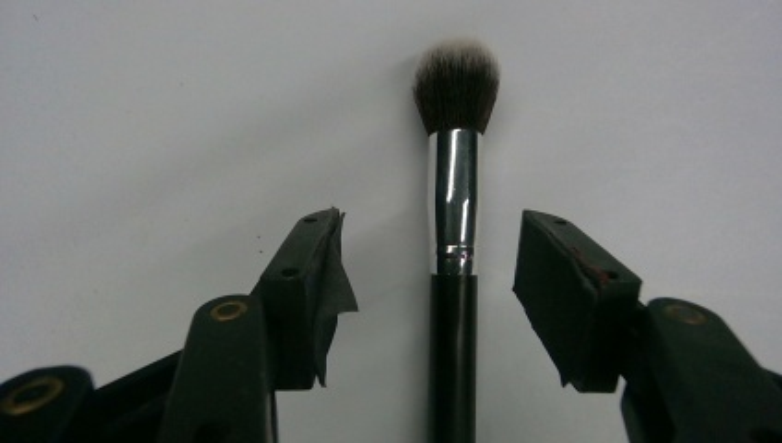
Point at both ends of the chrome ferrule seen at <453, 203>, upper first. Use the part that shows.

<455, 130> and <452, 274>

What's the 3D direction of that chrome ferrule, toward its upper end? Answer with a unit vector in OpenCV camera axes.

[0.03, -1.00, 0.05]

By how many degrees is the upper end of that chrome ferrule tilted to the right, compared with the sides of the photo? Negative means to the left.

1

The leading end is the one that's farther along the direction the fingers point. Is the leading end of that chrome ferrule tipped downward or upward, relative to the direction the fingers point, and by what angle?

70 deg upward

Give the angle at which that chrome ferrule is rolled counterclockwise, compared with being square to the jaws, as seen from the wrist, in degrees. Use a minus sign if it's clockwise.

-2

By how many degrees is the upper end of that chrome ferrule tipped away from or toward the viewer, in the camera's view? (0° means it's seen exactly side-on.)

6 deg away from the viewer

